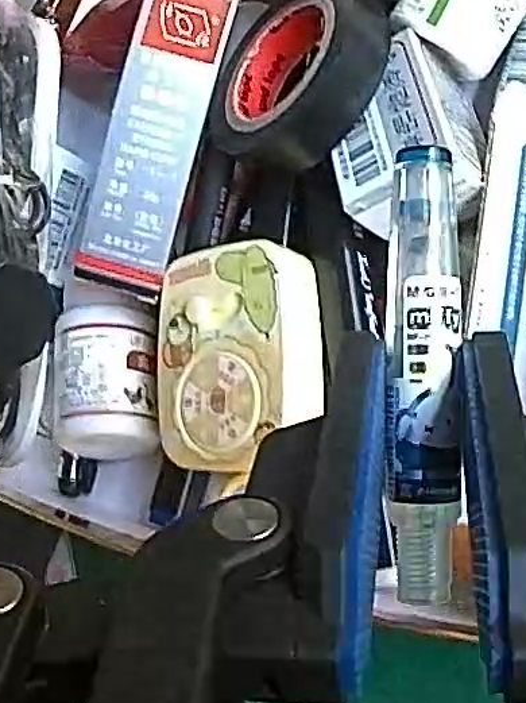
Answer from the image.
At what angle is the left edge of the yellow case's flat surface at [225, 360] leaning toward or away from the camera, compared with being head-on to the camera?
42 deg away from the camera

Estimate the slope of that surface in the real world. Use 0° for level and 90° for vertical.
9 deg

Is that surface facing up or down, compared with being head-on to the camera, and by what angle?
9 deg up

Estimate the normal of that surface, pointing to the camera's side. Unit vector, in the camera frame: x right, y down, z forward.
[-0.63, -0.12, -0.77]

